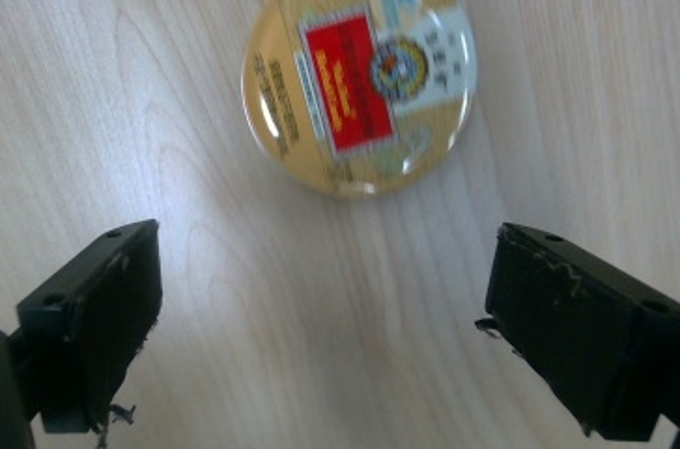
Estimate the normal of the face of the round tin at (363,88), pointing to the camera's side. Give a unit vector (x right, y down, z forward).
(0.16, 0.22, -0.96)
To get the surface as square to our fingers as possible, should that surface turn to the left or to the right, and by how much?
Turn it 1 deg left
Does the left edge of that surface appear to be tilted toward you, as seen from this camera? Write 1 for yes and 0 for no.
1
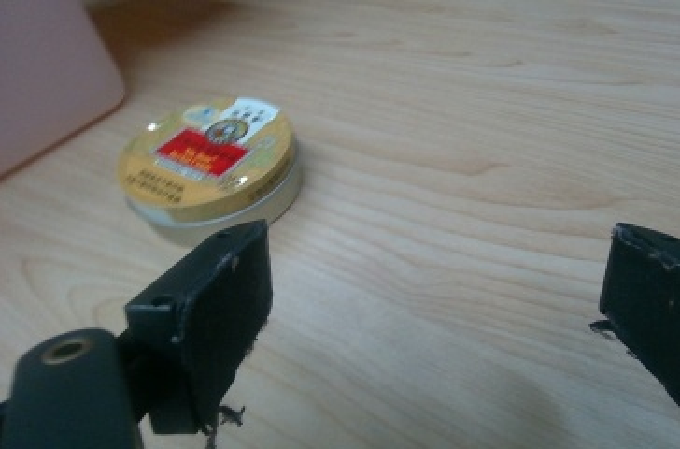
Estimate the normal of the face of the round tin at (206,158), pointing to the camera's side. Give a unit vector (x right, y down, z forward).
(-0.15, -0.65, -0.74)
